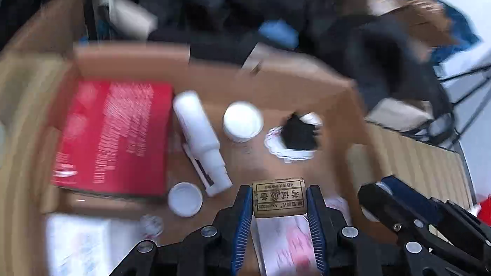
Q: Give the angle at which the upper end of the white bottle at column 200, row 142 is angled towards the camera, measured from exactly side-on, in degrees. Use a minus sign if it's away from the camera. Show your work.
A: Ends: upper column 182, row 92; lower column 221, row 192
Axis, lower to upper (right, down, forward): x=-0.39, y=-0.91, z=0.11
Result: -10
